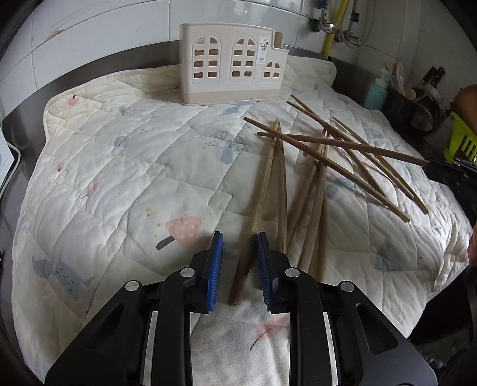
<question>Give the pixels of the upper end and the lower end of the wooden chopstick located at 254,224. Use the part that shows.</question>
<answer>273,142 and 231,305</answer>
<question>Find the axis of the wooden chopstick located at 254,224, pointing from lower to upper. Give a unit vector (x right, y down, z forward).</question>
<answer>(0.26, -0.73, 0.63)</answer>
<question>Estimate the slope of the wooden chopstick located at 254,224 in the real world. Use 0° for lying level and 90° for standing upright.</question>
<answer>1°.</answer>
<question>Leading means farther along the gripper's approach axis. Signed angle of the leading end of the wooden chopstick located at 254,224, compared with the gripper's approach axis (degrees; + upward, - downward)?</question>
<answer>33</answer>
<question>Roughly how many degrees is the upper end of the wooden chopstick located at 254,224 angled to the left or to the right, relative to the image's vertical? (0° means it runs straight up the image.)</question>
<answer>14° right.</answer>
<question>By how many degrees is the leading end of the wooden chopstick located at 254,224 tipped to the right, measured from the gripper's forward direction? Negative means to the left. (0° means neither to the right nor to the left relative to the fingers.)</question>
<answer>18</answer>
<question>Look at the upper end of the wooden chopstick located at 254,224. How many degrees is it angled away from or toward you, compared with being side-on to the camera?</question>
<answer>40° away.</answer>
